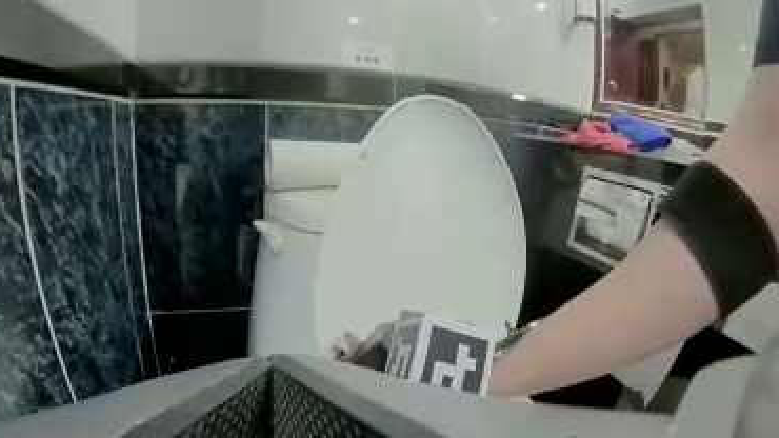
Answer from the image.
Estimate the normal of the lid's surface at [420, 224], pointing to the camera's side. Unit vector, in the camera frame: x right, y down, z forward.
x=0.51, y=0.21, z=-0.84
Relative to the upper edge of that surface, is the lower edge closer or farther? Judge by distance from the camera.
Farther
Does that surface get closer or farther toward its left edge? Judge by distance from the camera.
Closer
